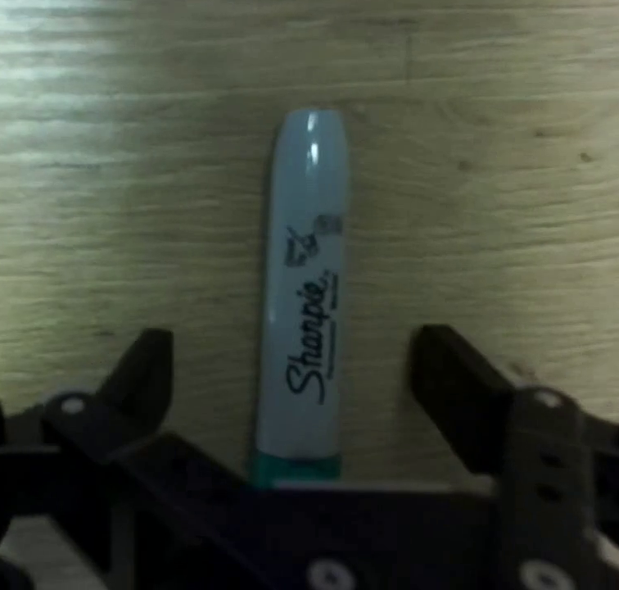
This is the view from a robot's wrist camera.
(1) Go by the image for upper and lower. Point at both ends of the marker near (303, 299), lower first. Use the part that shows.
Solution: (301, 490) and (305, 109)
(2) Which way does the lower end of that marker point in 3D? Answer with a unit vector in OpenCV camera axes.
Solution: x=-0.01, y=1.00, z=0.04
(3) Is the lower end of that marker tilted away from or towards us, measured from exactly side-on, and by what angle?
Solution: Away by 3 degrees.
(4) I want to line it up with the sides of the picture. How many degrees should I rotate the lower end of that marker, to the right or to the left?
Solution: Turn it right by 1 degree.
